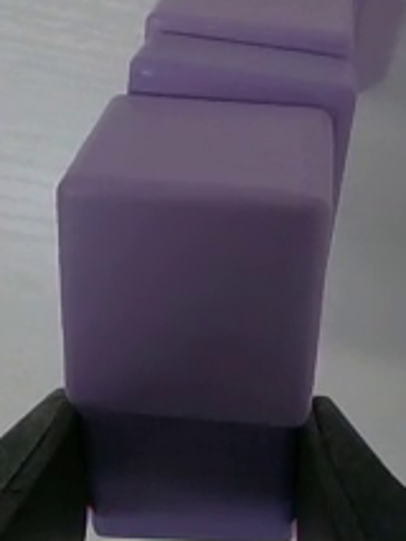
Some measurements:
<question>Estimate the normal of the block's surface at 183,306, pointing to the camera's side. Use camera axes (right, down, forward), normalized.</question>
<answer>x=-0.11, y=0.51, z=-0.85</answer>
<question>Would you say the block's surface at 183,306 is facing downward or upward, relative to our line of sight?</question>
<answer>Downward</answer>
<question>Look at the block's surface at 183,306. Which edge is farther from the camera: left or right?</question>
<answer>The left edge</answer>
